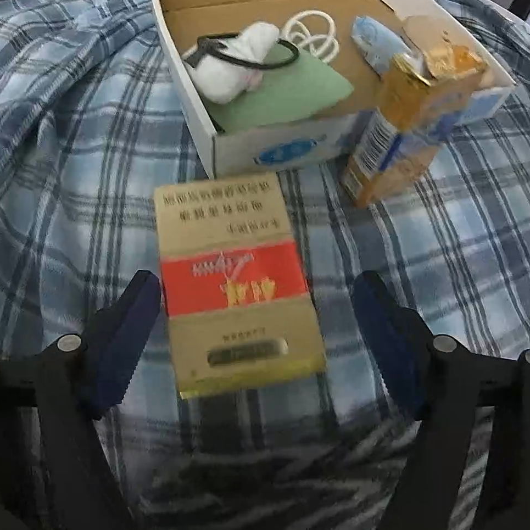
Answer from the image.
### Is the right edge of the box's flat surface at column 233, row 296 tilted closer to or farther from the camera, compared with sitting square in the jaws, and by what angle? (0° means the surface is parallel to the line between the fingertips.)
Farther by 4°.

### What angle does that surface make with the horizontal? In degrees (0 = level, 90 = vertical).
2°.

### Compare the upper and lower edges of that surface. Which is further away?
Upper.

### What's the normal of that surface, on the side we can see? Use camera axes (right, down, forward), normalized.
(0.10, -0.33, -0.94)

